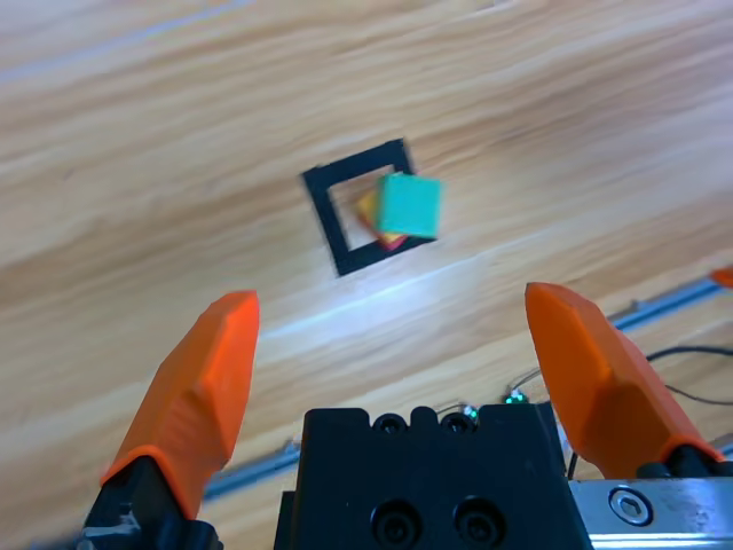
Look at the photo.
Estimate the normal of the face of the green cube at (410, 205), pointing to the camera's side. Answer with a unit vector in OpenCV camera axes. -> (0.28, 0.12, -0.95)
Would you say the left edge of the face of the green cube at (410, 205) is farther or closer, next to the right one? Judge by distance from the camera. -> Closer.
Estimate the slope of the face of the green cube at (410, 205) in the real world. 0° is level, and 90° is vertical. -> 8 degrees.
